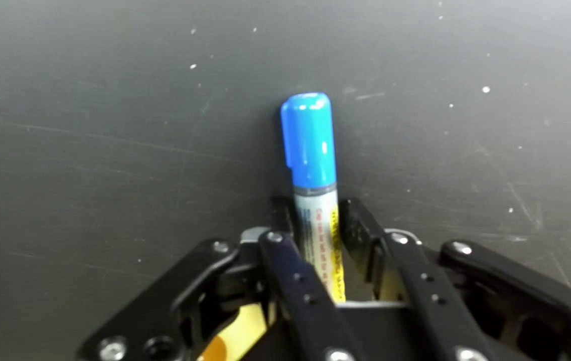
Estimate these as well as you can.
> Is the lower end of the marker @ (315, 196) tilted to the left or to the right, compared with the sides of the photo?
right
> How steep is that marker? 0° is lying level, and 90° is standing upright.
0 deg
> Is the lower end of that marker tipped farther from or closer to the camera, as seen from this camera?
farther
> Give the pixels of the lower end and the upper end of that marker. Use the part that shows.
(331, 302) and (301, 93)
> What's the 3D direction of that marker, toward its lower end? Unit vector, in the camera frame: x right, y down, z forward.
(0.16, 0.93, 0.34)
